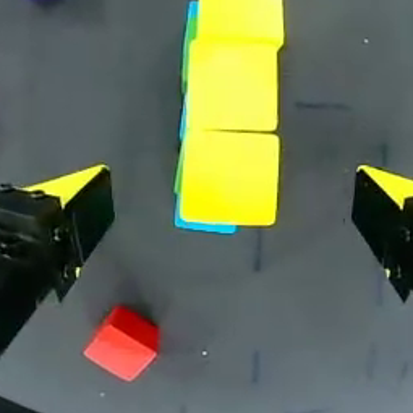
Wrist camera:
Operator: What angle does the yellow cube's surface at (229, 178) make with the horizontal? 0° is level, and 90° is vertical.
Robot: 1°
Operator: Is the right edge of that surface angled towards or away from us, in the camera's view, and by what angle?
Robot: 5° away
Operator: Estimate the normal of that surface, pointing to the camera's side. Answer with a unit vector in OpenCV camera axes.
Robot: x=0.03, y=0.15, z=-0.99
